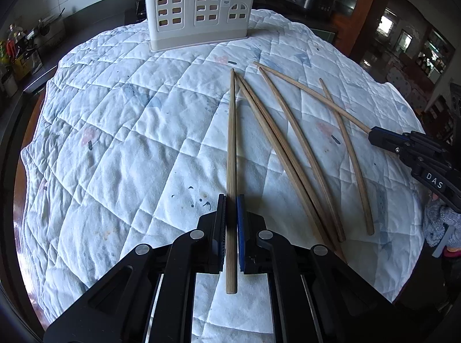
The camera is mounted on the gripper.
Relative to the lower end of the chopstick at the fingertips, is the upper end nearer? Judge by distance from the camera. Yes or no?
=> No.
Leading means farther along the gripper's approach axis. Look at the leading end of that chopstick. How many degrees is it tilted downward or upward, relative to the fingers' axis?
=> Up by 40 degrees.
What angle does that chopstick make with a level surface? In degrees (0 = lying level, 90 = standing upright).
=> 3 degrees.
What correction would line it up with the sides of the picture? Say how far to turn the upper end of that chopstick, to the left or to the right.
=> 0 degrees.
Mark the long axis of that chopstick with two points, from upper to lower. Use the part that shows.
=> (x=232, y=68) and (x=231, y=293)
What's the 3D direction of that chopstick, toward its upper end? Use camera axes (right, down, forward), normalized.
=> x=0.01, y=-0.87, z=0.48
